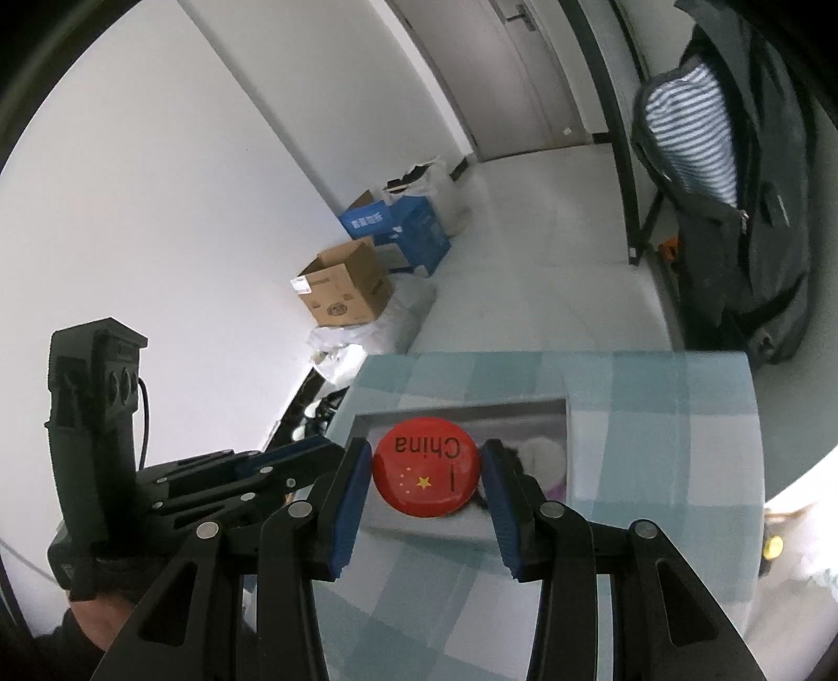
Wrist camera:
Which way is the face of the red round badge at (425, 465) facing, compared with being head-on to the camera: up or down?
Up.
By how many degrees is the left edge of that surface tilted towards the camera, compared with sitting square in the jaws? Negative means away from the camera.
0
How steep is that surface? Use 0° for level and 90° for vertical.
28 deg.
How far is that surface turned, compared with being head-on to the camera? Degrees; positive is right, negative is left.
0
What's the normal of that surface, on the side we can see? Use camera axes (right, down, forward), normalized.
x=-0.02, y=-0.63, z=-0.77
